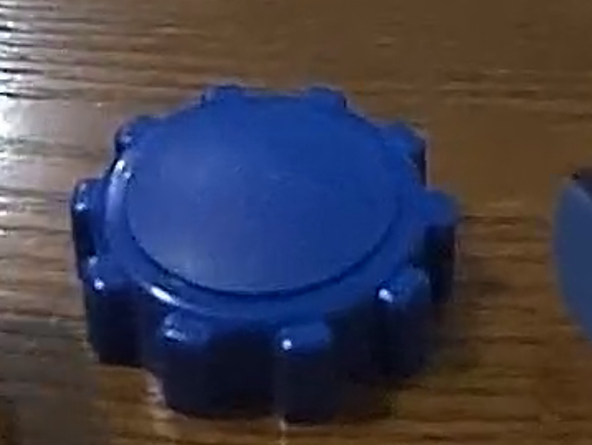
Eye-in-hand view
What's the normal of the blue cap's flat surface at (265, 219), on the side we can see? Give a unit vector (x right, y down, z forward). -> x=0.00, y=-0.68, z=-0.73
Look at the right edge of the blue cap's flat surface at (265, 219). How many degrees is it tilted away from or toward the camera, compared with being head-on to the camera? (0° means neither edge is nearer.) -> toward the camera by 1 degree
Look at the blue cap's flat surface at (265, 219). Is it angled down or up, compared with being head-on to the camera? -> up
